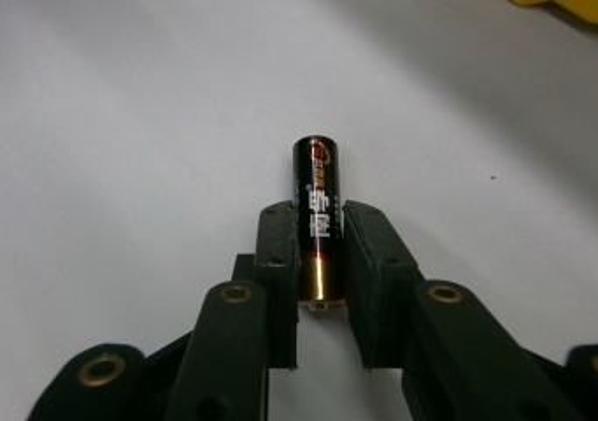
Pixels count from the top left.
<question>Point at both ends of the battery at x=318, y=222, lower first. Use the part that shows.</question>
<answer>x=318, y=309 and x=317, y=136</answer>
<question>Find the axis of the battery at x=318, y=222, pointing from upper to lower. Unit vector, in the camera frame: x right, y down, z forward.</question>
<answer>[-0.01, 0.91, -0.41]</answer>
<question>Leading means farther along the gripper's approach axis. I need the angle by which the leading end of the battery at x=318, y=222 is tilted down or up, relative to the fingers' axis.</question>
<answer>48 degrees up</answer>
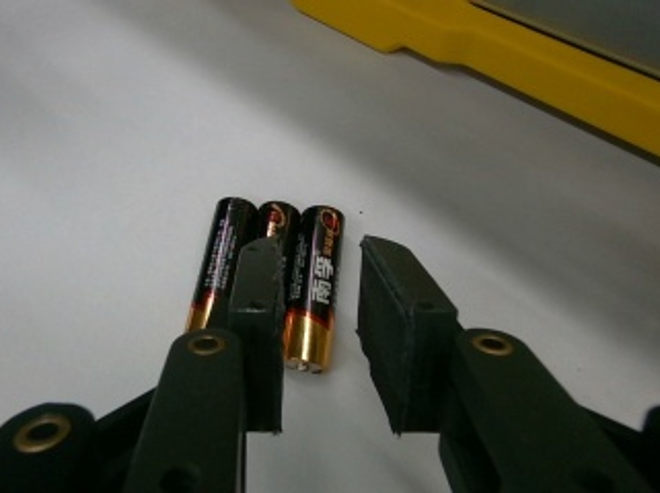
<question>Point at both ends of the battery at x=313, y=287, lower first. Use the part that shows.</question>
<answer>x=302, y=371 and x=323, y=205</answer>
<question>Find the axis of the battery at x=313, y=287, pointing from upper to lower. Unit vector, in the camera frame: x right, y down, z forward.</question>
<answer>[-0.10, 0.88, -0.46]</answer>
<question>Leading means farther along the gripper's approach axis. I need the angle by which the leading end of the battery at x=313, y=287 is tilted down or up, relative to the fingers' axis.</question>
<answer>45 degrees up</answer>
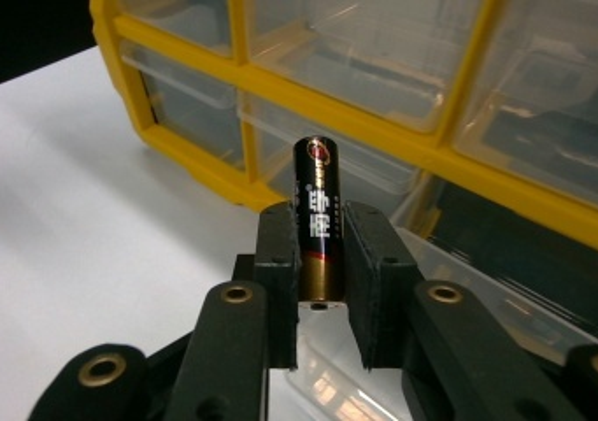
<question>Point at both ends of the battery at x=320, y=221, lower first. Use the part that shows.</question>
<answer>x=324, y=307 and x=315, y=135</answer>
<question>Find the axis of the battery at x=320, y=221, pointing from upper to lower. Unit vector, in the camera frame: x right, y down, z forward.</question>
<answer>[0.04, 0.97, -0.25]</answer>
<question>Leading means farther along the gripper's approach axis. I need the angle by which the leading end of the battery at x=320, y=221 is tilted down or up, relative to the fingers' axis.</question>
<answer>57 degrees up</answer>
